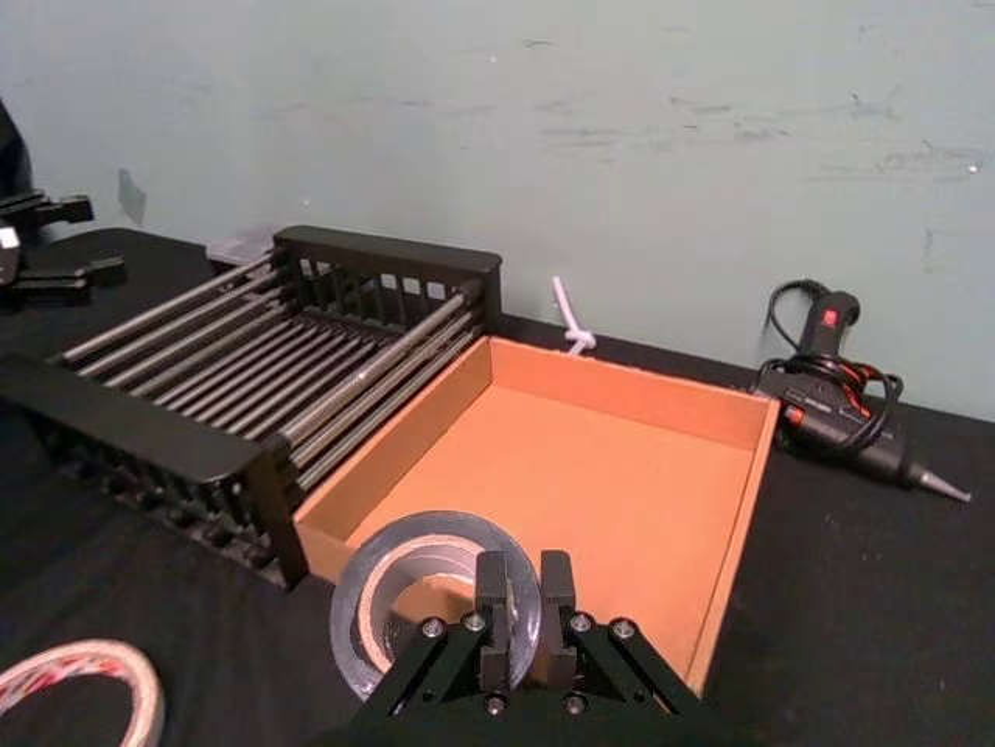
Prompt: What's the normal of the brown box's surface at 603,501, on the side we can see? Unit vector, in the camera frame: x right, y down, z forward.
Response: (-0.05, -0.84, -0.54)

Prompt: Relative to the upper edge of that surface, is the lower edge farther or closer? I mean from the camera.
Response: closer

